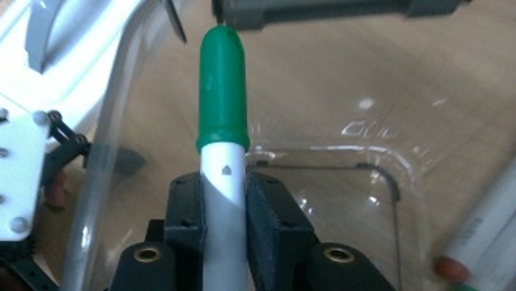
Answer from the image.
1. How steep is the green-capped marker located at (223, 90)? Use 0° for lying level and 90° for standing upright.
3 deg
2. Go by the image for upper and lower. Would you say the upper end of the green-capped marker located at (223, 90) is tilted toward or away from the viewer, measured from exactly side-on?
away from the viewer
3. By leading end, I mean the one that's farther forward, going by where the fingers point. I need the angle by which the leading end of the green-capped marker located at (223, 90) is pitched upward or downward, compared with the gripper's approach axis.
upward by 56 deg
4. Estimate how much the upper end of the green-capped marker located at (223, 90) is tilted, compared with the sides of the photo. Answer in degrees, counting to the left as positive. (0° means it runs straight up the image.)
1
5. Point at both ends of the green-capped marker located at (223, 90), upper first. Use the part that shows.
(222, 25) and (224, 149)
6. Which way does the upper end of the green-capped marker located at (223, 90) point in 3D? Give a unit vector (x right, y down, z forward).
(-0.04, -0.92, 0.38)
